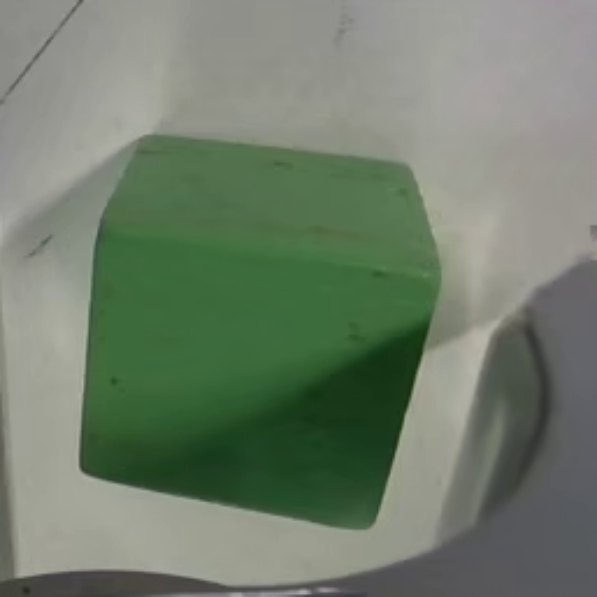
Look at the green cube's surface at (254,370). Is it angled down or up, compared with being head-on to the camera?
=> Down.
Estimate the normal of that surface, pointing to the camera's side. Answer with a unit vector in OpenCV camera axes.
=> (0.01, 0.39, -0.92)
